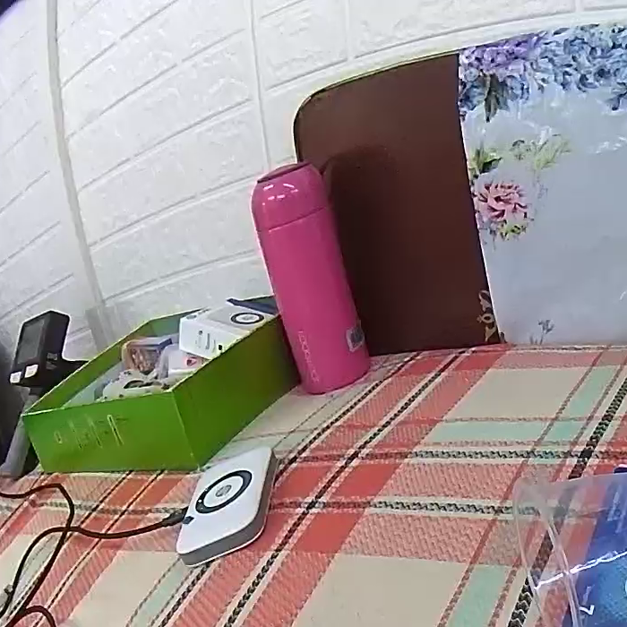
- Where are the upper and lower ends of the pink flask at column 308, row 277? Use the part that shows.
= column 279, row 167 and column 344, row 386
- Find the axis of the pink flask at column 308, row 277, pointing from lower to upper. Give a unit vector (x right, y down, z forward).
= [-0.34, -0.91, -0.25]
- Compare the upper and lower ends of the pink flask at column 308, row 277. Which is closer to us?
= The upper end.
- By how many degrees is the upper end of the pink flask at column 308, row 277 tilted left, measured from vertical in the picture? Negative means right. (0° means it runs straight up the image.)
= 16
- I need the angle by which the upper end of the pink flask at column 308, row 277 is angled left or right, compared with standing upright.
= 2° left.
